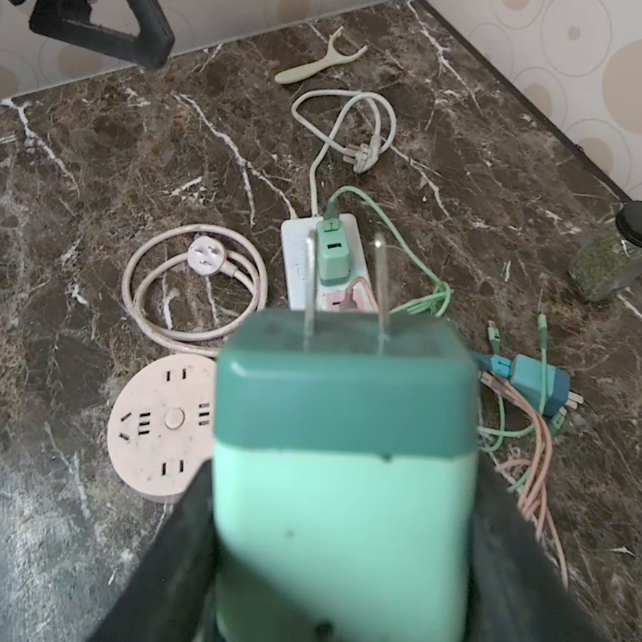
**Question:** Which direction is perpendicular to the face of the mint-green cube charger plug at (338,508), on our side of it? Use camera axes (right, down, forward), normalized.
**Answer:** x=-0.09, y=0.32, z=-0.94

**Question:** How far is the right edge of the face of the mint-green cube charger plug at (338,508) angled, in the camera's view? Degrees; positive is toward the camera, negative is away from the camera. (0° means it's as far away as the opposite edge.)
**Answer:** 4

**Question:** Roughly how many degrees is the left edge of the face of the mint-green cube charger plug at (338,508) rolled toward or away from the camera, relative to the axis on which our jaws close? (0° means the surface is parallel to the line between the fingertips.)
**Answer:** away from the camera by 4 degrees

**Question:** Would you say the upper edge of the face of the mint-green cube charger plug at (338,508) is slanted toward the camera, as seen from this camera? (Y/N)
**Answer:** Y

